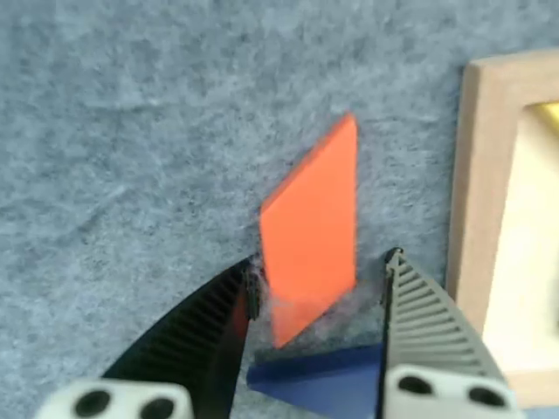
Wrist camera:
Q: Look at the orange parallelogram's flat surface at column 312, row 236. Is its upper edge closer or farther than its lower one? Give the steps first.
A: Normal (right, down, forward): x=0.01, y=0.51, z=-0.86
Result: Closer
